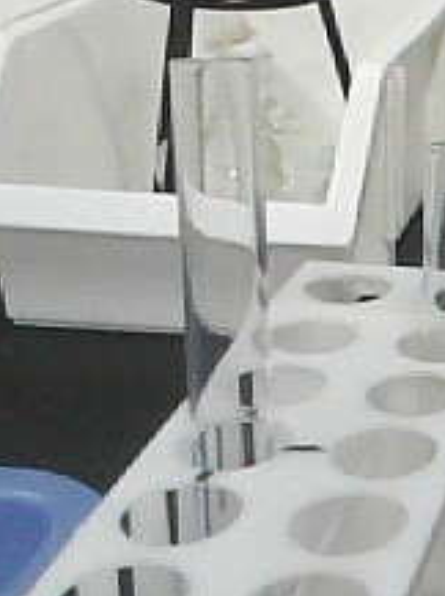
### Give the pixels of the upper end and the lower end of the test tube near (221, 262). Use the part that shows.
(211, 58) and (231, 469)

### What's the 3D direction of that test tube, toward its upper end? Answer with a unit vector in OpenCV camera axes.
x=-0.06, y=-0.90, z=-0.44

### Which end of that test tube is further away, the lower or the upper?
Lower.

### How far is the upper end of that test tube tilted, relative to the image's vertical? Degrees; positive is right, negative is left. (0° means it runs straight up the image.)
-3

